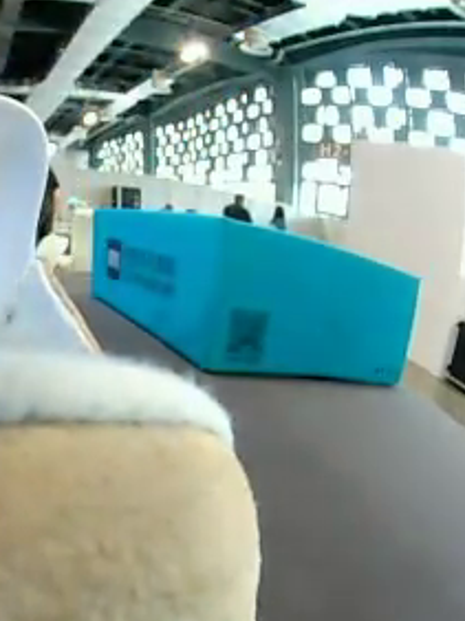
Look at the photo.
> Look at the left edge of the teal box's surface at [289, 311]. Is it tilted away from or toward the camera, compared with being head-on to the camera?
toward
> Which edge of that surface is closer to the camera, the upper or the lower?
upper
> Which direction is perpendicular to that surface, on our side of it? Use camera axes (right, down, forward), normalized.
[0.53, 0.24, -0.81]
